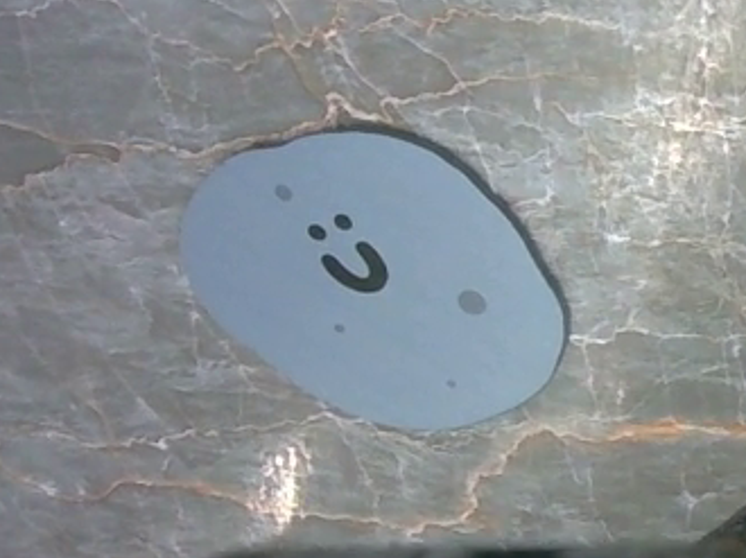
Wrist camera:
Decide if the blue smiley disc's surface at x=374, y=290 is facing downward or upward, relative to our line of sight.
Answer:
Down
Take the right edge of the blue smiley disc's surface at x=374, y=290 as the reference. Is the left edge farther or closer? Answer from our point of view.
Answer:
Farther
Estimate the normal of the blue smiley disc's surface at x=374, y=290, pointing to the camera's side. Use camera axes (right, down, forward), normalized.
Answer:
[-0.45, 0.50, -0.74]
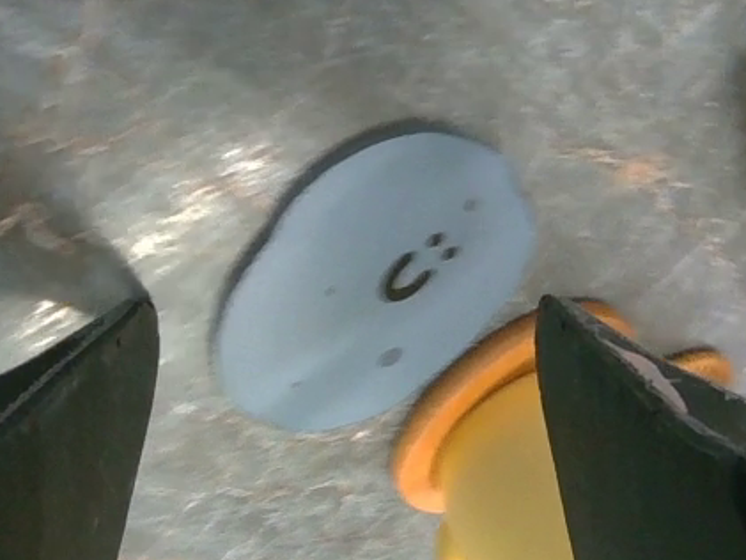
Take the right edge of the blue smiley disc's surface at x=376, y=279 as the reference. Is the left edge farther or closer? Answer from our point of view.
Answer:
Closer
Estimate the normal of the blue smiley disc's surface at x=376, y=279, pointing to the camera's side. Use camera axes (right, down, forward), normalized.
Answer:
[0.46, 0.64, -0.61]
